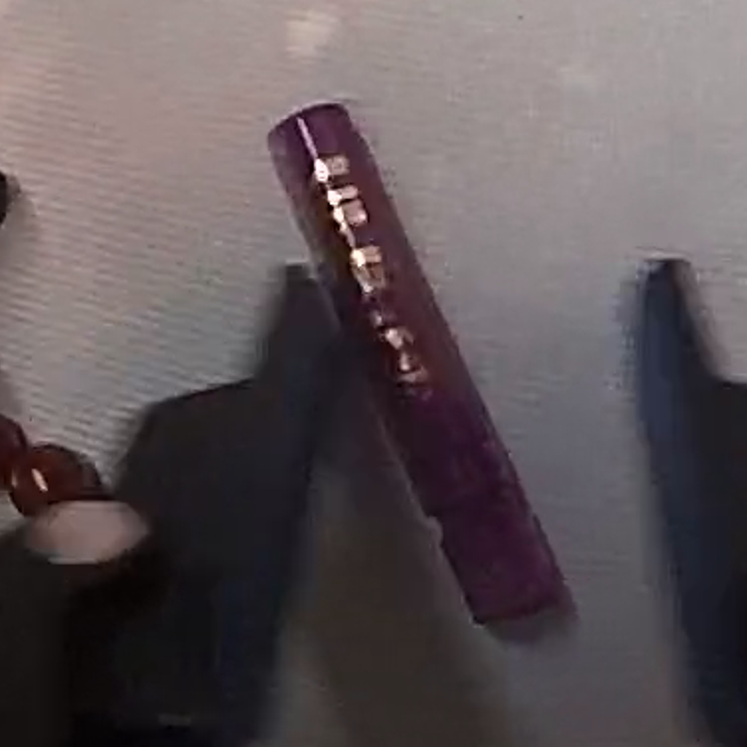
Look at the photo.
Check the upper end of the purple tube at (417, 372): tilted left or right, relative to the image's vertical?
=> Left.
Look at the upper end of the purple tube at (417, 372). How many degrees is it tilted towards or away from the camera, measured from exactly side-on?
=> 0 deg.
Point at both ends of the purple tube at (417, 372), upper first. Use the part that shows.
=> (310, 105) and (532, 634)
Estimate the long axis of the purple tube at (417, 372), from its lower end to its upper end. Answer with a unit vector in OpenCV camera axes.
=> (-0.37, -0.93, 0.01)
